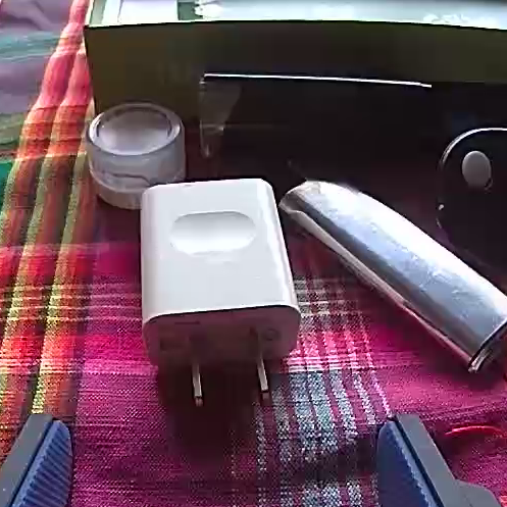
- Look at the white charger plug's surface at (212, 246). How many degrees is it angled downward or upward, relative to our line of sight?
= 42 degrees up
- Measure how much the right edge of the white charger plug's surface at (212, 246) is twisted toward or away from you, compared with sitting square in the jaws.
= 1 degree toward
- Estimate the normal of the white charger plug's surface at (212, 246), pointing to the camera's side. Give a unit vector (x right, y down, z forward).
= (0.03, -0.66, -0.75)
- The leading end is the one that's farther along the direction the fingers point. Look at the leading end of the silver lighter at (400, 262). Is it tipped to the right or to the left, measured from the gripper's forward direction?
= left
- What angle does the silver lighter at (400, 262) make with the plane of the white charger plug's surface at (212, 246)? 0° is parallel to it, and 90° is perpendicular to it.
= 2 degrees
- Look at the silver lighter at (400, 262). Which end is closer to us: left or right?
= right
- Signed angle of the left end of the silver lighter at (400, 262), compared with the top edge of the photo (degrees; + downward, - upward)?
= -37
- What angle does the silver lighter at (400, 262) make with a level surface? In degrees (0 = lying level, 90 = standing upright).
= 0 degrees
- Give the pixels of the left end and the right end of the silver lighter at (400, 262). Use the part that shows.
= (292, 183) and (505, 343)
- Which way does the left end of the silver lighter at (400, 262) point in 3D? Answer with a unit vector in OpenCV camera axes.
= (-0.67, -0.55, 0.50)
